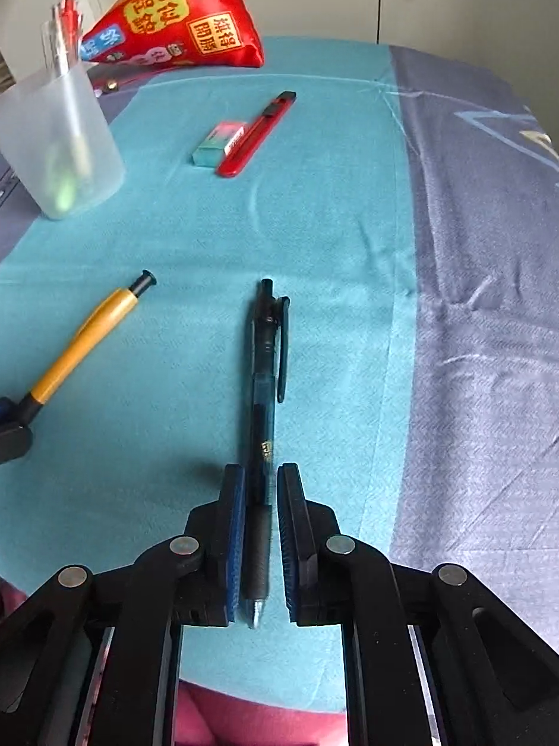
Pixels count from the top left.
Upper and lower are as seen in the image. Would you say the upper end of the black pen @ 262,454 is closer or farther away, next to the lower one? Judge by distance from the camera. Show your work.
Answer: Ends: upper 273,279; lower 251,627
Axis, lower to upper (right, down, forward): (0.04, -0.91, 0.41)
Result: farther away
